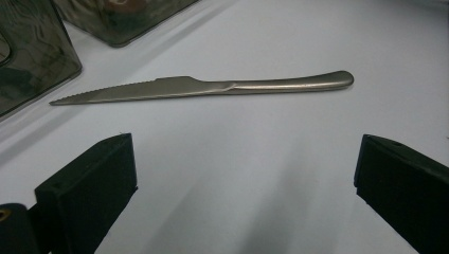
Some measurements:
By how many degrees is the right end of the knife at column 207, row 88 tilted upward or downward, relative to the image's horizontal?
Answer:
3° upward
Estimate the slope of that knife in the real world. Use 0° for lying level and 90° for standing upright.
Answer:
1°
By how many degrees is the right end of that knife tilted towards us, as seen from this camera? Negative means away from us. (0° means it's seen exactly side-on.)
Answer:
-7
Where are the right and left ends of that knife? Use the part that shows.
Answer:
column 354, row 81 and column 48, row 97
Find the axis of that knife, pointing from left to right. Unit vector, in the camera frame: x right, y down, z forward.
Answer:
x=0.99, y=-0.07, z=0.15
